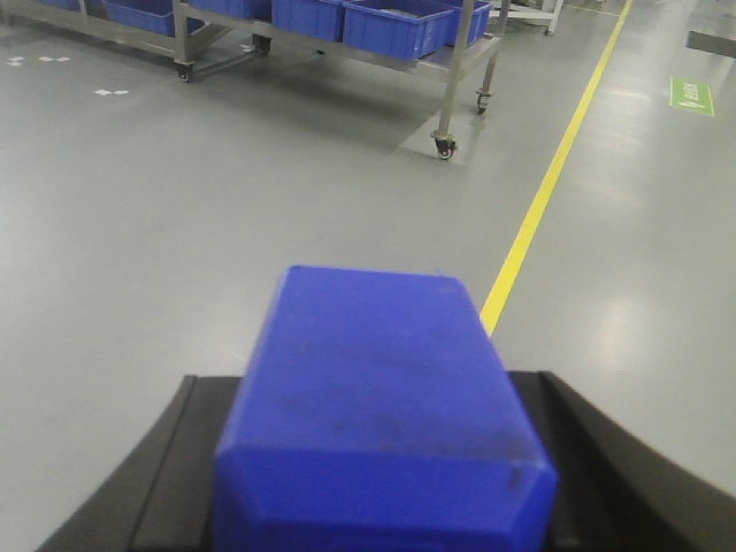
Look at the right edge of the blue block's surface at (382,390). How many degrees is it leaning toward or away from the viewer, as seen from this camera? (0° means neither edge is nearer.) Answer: Away from the viewer by 7 degrees
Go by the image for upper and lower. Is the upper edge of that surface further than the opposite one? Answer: Yes
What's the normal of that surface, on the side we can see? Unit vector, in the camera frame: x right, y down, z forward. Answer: (0.06, -0.90, -0.44)
